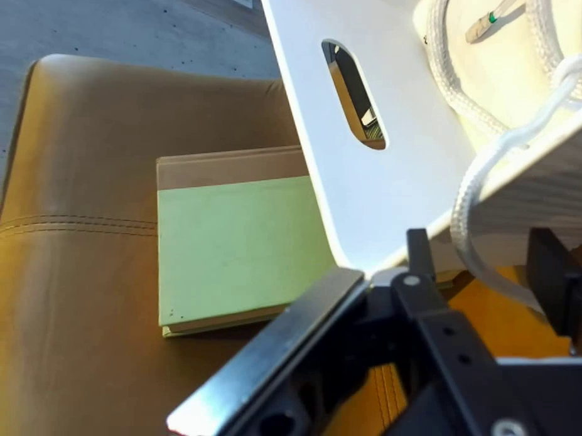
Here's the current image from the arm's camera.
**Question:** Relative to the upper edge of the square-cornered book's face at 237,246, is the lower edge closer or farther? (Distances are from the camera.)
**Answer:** Closer

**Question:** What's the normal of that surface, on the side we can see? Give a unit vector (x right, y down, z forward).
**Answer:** [0.00, -0.52, -0.85]

